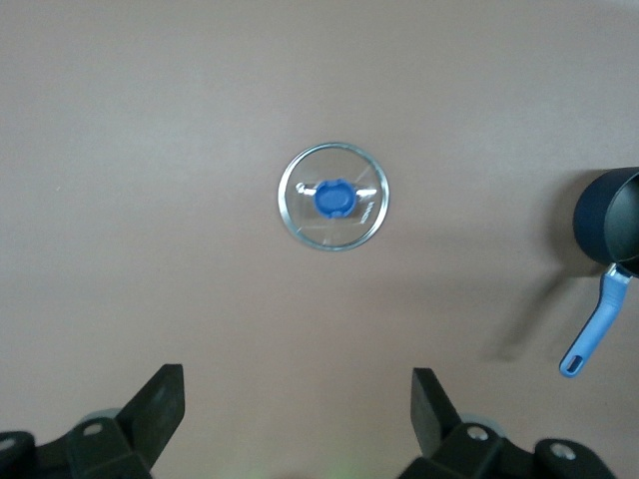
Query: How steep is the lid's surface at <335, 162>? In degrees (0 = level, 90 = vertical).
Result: 0°.
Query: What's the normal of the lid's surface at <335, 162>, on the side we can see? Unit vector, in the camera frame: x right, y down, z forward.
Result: (-0.02, 0.14, -0.99)
